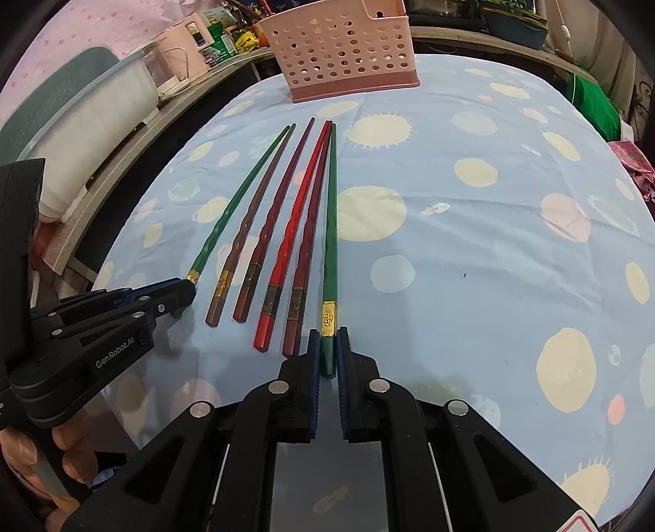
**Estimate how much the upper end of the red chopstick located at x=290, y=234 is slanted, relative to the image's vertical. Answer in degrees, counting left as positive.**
-16

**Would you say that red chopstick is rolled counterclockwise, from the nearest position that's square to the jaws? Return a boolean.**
False

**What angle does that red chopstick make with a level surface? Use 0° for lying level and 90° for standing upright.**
1°

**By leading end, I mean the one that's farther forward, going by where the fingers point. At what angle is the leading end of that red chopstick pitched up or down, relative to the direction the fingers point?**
47° up

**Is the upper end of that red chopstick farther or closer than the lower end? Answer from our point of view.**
Farther

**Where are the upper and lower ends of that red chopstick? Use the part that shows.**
x=327, y=120 and x=259, y=351

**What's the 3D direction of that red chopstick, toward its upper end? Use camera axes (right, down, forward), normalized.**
(0.15, -0.86, 0.49)

